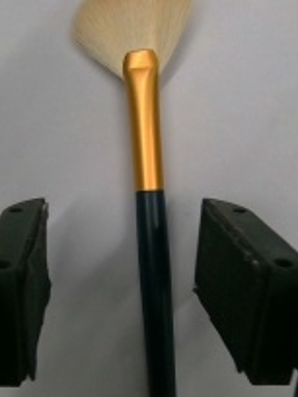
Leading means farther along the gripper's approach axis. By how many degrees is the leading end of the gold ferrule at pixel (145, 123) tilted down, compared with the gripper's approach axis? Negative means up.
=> -73
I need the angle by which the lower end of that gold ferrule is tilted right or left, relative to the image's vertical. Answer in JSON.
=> {"direction": "right", "degrees": 4}
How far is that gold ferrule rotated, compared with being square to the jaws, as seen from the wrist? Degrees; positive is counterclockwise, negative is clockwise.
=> 5
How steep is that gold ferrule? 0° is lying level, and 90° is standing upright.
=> 0°
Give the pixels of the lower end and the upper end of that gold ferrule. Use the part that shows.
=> (149, 190) and (139, 50)
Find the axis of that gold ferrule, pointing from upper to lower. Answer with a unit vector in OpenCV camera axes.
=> [0.07, 1.00, -0.05]
